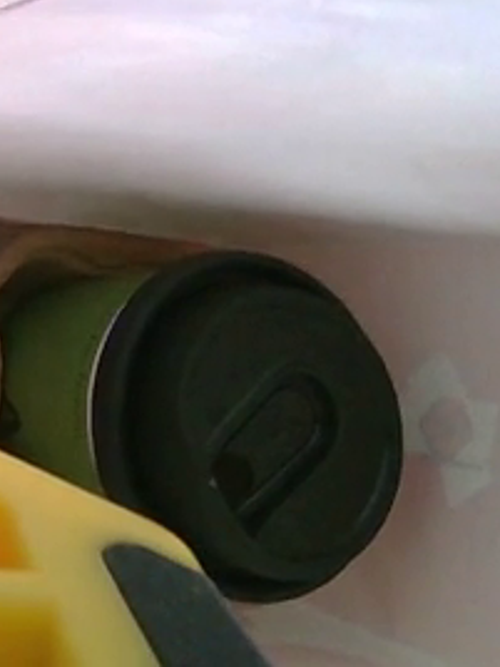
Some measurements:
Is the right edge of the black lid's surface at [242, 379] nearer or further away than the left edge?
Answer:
Further away.
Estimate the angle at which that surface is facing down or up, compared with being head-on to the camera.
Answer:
Down by 8 deg.
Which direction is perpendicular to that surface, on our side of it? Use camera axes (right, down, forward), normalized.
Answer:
(0.36, 0.09, -0.93)
